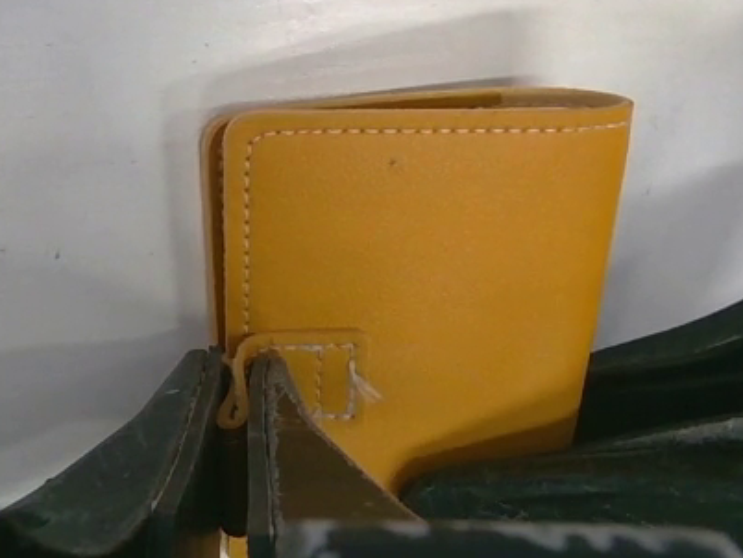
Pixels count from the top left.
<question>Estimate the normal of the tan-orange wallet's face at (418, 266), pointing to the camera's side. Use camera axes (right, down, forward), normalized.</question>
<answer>x=0.21, y=0.43, z=-0.88</answer>
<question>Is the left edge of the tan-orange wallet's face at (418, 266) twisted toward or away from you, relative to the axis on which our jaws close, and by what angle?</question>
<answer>6 degrees toward me</answer>
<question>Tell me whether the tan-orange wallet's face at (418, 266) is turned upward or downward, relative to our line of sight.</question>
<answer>downward</answer>
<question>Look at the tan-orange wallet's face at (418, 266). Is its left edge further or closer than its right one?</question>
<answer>closer</answer>
